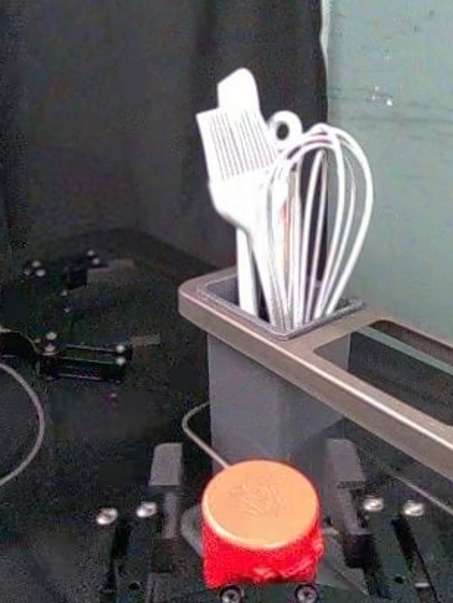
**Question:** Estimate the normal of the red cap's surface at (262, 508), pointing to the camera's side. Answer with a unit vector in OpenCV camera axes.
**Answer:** (-0.02, -0.92, -0.39)

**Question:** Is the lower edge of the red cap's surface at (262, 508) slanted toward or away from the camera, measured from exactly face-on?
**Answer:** Toward the camera

